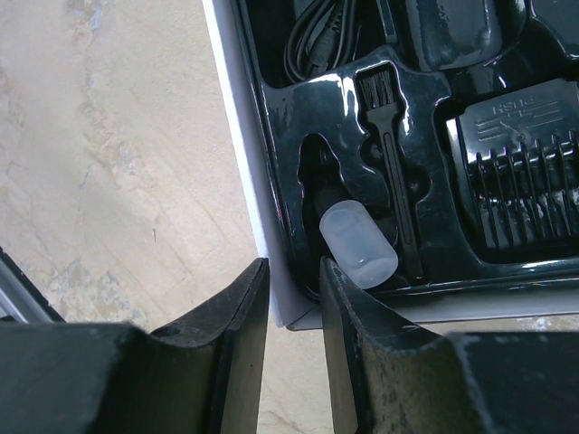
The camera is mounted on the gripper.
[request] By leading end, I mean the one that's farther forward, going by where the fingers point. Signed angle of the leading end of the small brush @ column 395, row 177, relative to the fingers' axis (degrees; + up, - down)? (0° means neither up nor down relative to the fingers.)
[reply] 39
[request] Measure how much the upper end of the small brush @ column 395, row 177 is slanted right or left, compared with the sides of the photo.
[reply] 12° left
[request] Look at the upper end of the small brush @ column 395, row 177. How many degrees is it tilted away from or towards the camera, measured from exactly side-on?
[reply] 4° away
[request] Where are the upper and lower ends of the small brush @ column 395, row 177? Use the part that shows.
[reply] column 374, row 73 and column 415, row 278
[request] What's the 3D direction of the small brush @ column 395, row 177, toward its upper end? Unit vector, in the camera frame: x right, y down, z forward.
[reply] (-0.20, -0.98, 0.02)
